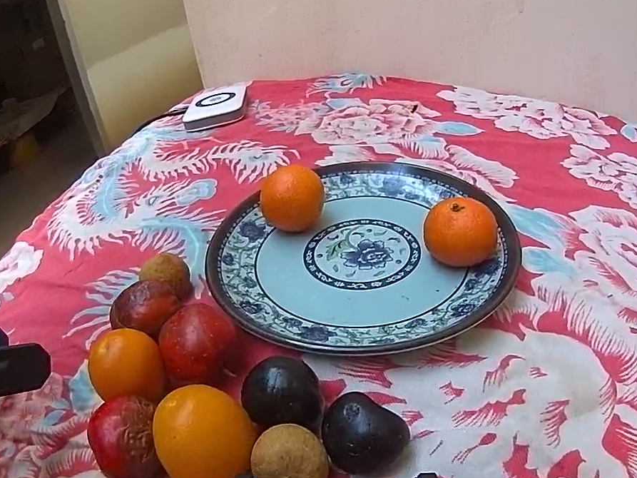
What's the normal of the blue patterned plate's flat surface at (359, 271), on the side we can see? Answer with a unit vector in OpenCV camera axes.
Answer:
[-0.12, -0.81, -0.57]
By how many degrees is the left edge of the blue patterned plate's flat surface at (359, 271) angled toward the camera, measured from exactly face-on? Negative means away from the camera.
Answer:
-5
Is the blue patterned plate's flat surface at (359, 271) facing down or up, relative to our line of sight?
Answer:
up
